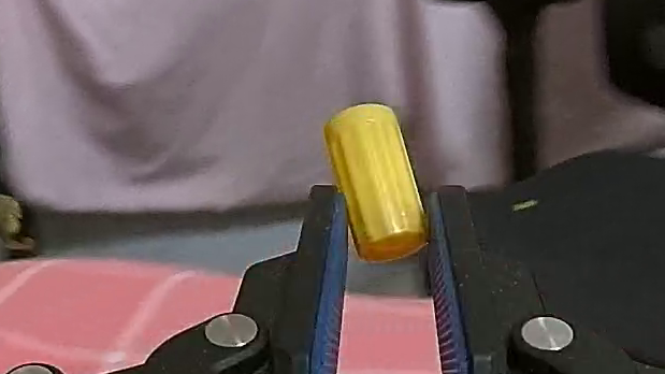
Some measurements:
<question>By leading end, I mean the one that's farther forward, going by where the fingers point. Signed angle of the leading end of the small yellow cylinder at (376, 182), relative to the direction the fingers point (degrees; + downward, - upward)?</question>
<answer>-40</answer>
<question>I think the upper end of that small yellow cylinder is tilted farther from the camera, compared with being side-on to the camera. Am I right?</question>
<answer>yes</answer>
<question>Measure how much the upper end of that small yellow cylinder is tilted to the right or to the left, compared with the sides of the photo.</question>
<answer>14° left</answer>
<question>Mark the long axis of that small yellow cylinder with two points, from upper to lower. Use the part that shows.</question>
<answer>(357, 105) and (396, 259)</answer>
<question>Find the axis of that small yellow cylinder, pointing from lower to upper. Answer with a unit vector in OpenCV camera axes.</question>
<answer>x=-0.20, y=-0.90, z=0.38</answer>
